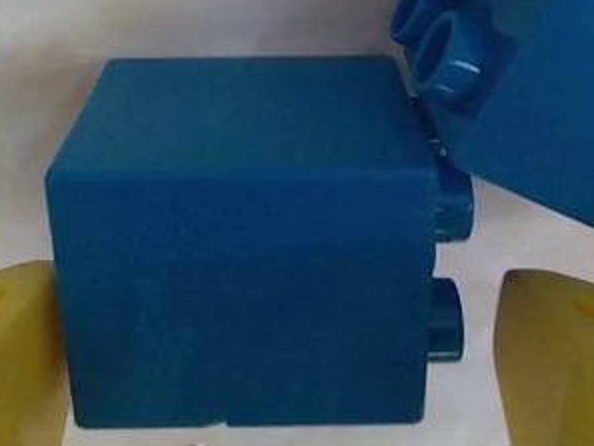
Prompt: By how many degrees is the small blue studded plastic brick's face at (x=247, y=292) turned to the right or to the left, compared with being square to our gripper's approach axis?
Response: 0°

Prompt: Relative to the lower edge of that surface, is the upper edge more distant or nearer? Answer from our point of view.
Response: nearer

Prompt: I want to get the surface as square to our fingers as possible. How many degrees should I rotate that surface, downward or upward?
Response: turn it down by 10°

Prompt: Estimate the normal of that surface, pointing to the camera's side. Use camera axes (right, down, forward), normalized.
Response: x=0.01, y=0.50, z=-0.86

